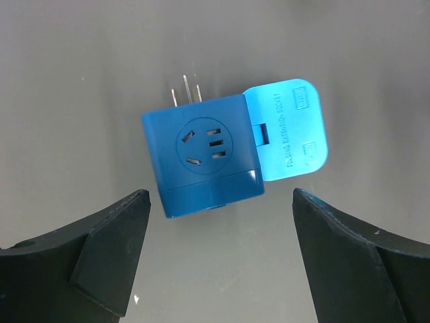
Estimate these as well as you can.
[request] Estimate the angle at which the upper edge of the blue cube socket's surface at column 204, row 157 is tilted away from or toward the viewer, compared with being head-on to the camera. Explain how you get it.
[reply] Normal (right, down, forward): x=0.12, y=0.03, z=-0.99
Result: Toward by 1°
